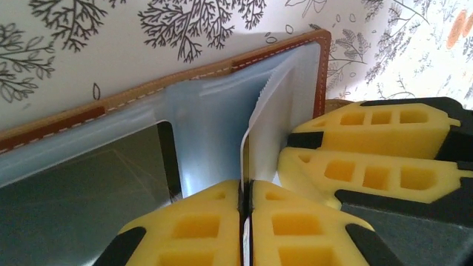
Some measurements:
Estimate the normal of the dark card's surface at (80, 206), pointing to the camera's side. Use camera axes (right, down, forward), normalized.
(0.64, 0.36, -0.68)
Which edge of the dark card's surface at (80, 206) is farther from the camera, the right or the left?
right
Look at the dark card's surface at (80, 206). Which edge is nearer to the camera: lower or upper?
upper
